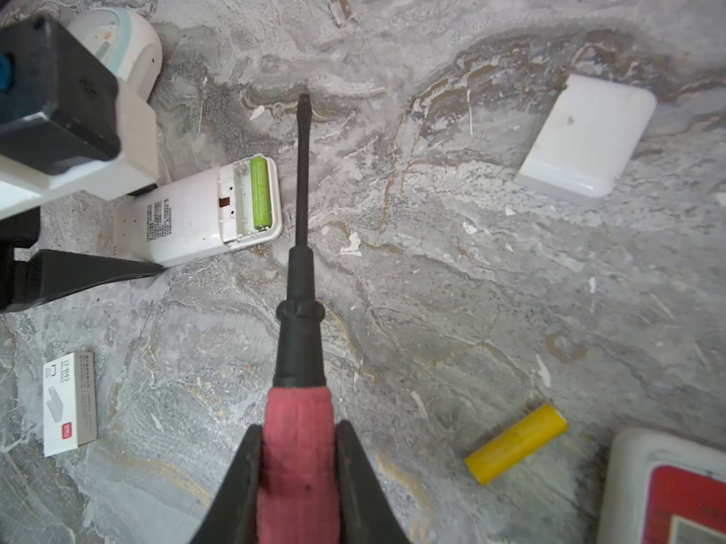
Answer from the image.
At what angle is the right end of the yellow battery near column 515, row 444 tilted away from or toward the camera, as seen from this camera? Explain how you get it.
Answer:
Ends: right column 559, row 412; left column 473, row 474
Axis, left to right (right, down, forward): [0.78, -0.63, 0.04]
Result: 4° away from the camera
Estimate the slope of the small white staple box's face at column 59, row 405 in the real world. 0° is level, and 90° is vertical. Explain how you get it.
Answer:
Normal (right, down, forward): [-0.12, -0.20, -0.97]
Up: [-0.13, -0.20, -0.97]
Result: 1°
